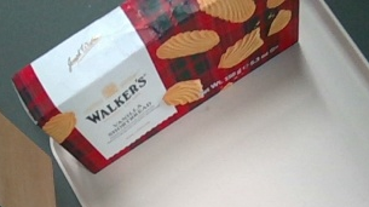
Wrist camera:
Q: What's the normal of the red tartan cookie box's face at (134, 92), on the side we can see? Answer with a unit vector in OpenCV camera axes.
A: [0.51, 0.68, -0.53]
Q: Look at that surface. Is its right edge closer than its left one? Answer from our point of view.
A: No
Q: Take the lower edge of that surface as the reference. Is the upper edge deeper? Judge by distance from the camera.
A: No
